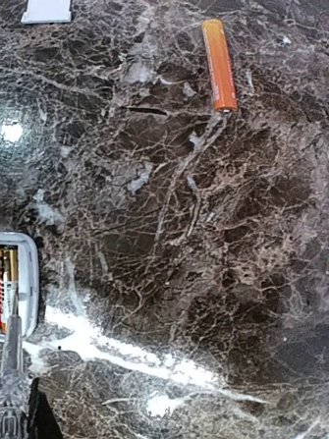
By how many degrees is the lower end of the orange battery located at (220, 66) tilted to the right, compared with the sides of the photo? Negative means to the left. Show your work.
Ends: lower (226, 112); upper (212, 19)
Result: 9
